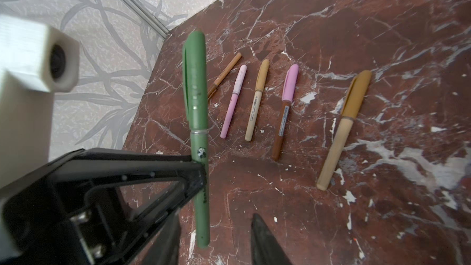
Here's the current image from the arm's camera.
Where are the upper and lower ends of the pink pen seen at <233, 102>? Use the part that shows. <244, 64> and <222, 138>
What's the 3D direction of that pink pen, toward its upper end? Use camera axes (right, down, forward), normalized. x=0.29, y=-0.94, z=0.19
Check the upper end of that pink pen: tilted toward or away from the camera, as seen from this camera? Away
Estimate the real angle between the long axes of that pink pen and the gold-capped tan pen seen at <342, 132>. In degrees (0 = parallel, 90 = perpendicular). 10 degrees
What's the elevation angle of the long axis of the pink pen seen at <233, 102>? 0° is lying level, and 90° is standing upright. 2 degrees
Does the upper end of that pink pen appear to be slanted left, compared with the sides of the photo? No
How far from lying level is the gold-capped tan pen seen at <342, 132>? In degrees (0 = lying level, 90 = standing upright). 1 degree
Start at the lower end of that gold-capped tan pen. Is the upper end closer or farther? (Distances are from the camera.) Farther
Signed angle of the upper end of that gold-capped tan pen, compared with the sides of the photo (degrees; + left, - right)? -20
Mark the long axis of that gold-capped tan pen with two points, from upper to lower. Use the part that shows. <365, 70> and <321, 189>
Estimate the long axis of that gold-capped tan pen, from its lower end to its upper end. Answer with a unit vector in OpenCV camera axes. x=0.43, y=-0.90, z=0.11
